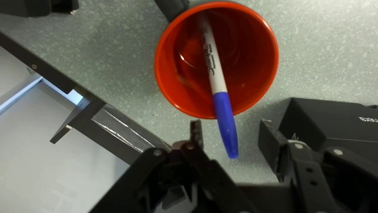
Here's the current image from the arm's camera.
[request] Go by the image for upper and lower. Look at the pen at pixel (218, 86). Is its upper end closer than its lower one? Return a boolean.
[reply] false
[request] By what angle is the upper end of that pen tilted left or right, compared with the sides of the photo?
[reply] left by 12 deg
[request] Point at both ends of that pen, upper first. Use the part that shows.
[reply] (202, 11) and (233, 158)
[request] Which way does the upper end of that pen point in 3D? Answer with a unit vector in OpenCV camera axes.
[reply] (-0.14, -0.93, 0.33)
